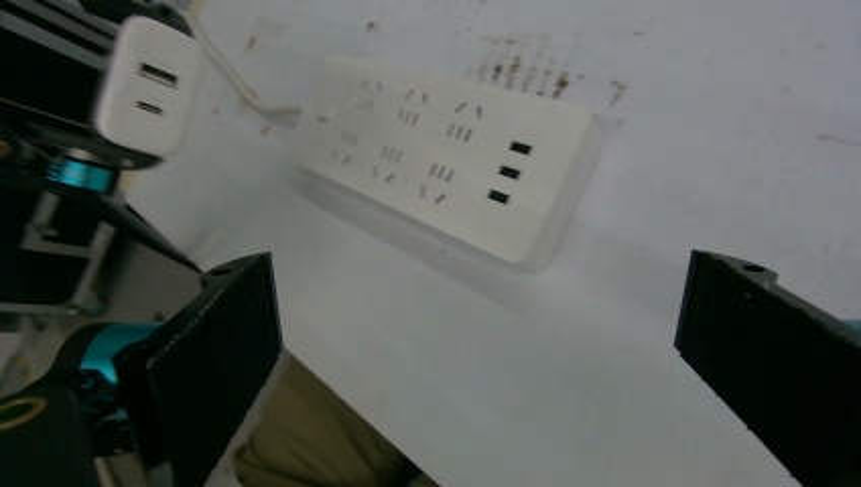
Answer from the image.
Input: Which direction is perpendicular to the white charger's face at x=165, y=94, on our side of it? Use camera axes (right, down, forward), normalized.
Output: x=0.66, y=0.16, z=-0.73
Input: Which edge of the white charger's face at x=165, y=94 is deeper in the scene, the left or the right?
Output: the right edge
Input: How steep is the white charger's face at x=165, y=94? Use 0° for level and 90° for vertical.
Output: 77 degrees
